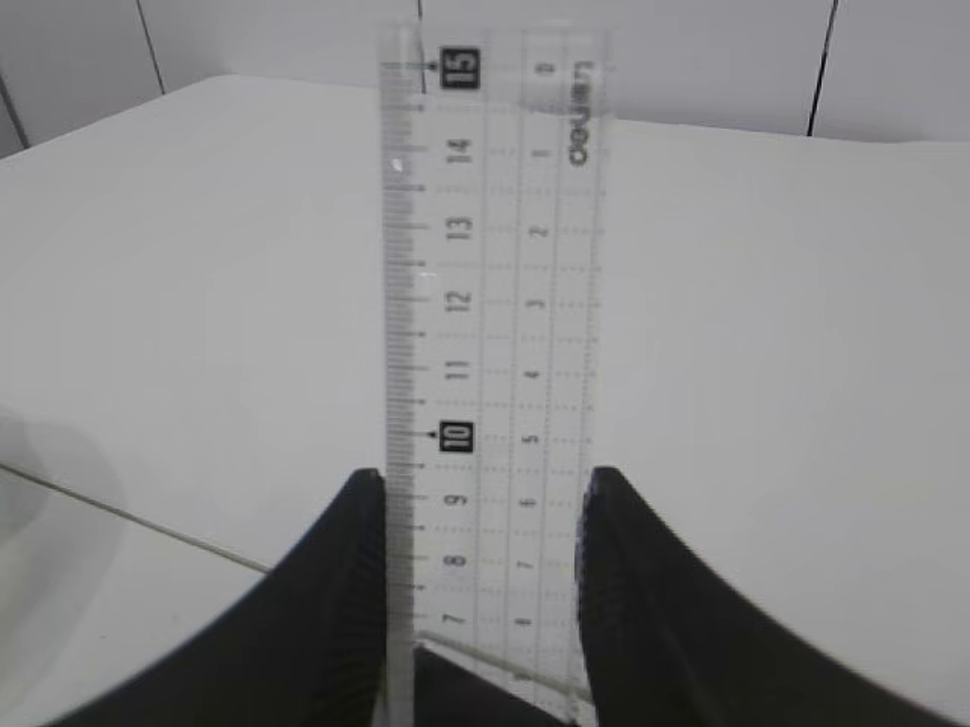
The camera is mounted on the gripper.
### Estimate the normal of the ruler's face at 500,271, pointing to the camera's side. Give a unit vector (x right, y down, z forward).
x=0.01, y=0.23, z=-0.97

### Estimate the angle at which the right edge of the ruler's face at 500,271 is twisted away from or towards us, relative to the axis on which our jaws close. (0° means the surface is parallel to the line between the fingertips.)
towards us by 1°

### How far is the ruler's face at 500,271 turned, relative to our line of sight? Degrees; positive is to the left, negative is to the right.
-2

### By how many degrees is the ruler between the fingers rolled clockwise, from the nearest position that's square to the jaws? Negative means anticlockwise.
0

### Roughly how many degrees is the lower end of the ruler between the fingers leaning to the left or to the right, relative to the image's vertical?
0°

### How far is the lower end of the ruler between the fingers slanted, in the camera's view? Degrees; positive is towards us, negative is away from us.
-19

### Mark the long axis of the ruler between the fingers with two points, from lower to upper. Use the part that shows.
486,726 and 491,26

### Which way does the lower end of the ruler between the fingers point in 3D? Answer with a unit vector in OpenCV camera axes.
x=-0.01, y=0.97, z=0.26

